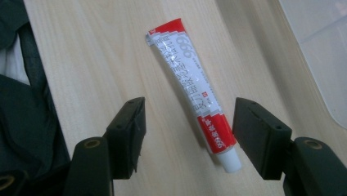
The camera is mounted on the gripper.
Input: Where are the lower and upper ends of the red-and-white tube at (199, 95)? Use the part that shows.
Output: (235, 171) and (165, 22)
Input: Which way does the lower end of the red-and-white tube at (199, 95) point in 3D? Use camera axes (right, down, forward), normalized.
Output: [0.39, 0.90, -0.17]
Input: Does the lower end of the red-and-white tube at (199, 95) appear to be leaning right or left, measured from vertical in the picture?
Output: Right.
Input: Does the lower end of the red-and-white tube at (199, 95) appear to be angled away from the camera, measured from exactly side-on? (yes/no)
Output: No.
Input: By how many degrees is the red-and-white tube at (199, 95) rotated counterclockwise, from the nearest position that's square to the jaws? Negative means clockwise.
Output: 26
